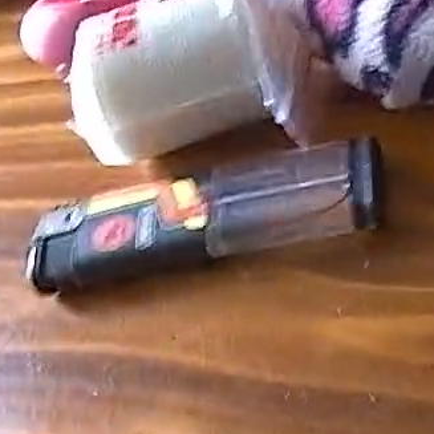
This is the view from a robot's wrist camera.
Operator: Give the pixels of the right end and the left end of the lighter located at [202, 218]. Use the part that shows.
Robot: [384, 180] and [24, 266]
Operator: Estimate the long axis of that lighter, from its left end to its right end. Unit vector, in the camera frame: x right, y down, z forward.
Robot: (0.94, -0.20, -0.27)
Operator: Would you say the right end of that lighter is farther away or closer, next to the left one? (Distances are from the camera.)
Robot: Closer
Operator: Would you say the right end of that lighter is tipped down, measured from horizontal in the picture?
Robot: No
